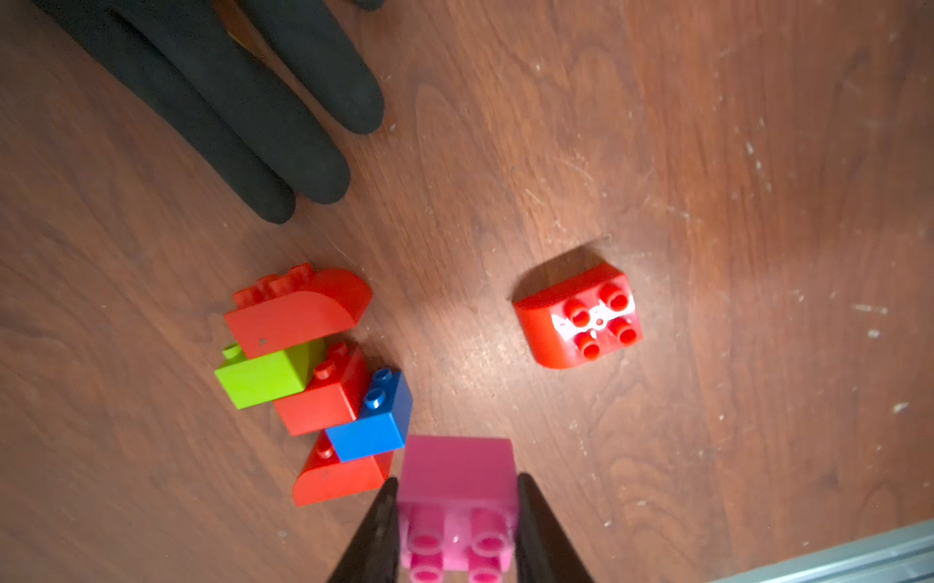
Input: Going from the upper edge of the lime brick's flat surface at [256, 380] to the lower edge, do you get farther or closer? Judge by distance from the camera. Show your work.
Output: Normal (right, down, forward): (0.03, 0.33, -0.94)
Result: farther
